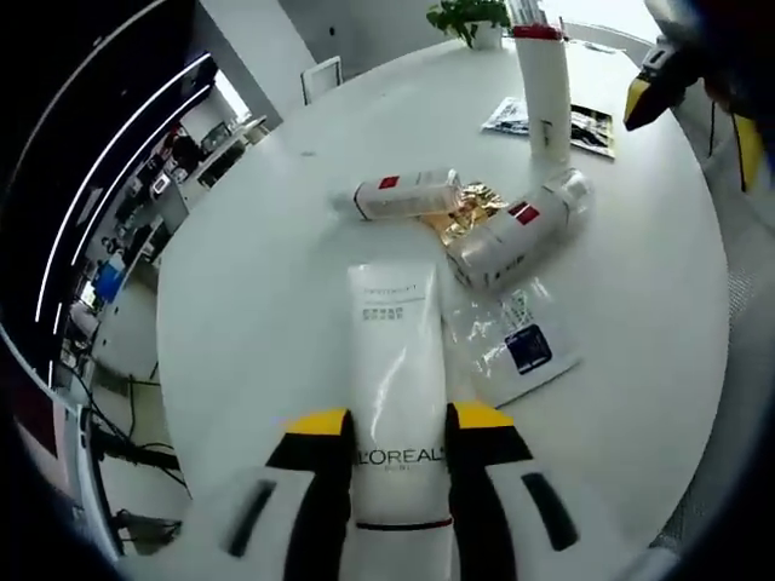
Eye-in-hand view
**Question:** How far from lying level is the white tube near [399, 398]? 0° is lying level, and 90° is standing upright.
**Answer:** 4°

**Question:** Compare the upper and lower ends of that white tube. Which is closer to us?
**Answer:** lower

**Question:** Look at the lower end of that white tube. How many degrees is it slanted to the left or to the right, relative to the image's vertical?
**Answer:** right by 3°

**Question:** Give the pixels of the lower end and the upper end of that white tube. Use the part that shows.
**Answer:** [406, 528] and [392, 263]

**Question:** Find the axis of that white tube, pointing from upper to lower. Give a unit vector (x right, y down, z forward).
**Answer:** (0.03, 0.80, -0.60)

